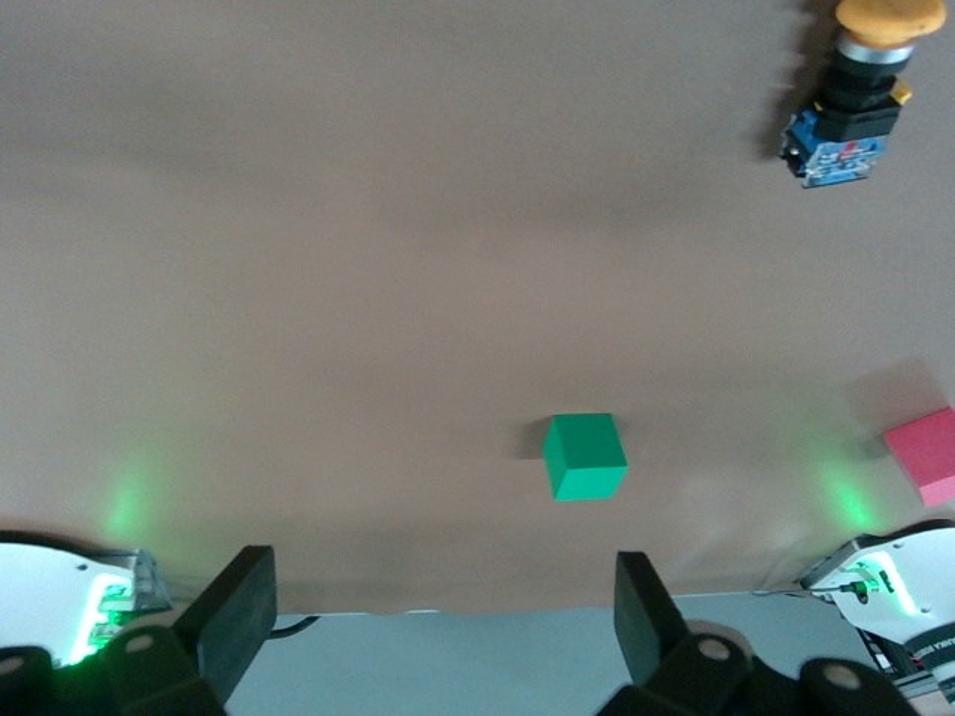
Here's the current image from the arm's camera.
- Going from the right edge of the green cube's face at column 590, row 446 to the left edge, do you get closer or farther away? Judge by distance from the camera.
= Closer.
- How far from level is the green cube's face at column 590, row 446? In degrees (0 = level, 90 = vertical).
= 89 degrees.
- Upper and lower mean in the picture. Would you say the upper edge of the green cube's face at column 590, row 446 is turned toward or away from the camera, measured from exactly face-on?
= Away.
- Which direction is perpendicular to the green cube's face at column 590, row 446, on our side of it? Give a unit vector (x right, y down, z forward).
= (0.09, -0.65, -0.75)
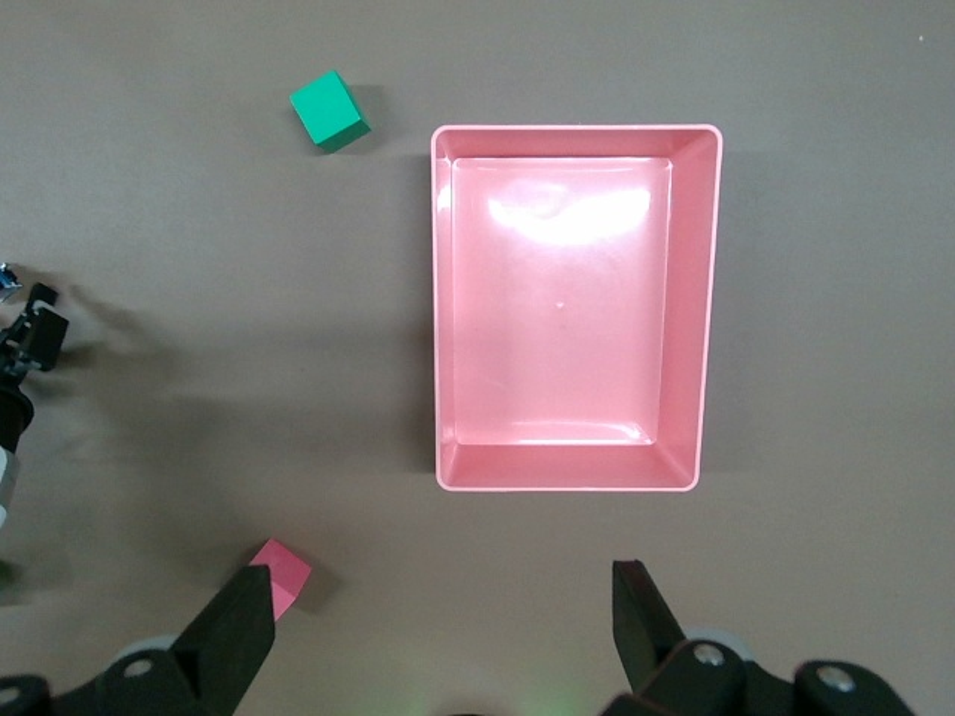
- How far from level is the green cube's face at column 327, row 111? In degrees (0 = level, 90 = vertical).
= 3 degrees.
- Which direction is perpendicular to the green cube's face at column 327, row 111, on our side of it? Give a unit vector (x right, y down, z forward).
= (-0.04, 0.25, -0.97)
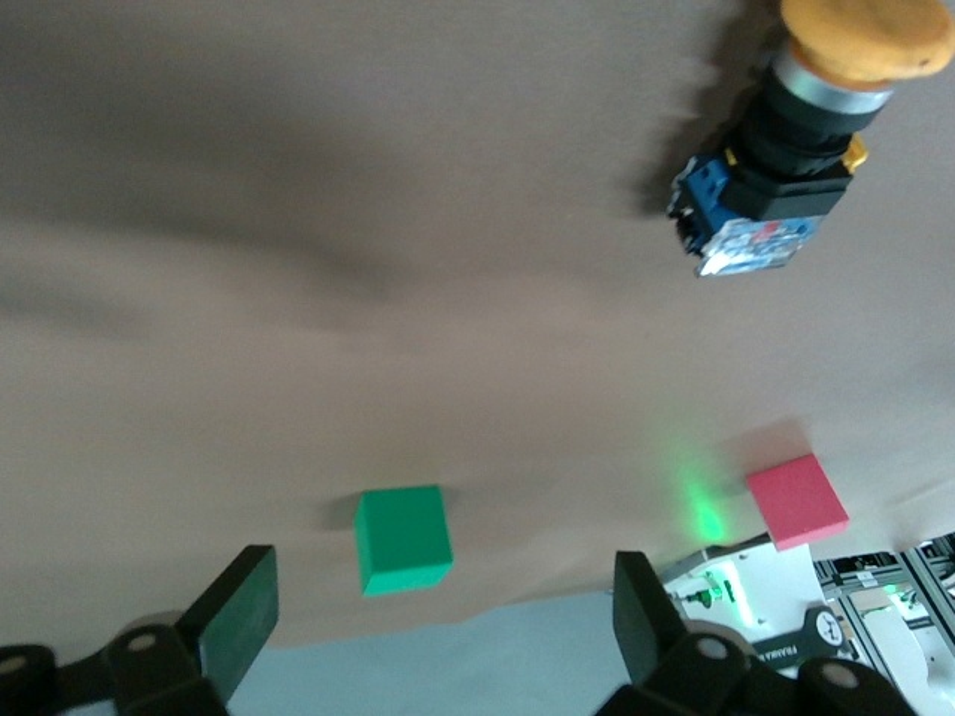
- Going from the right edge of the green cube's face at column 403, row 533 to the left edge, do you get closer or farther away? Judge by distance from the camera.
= Closer.
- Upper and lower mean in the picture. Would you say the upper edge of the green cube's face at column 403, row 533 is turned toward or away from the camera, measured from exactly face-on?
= Away.
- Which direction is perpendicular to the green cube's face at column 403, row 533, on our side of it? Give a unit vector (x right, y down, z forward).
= (0.26, -0.55, -0.79)
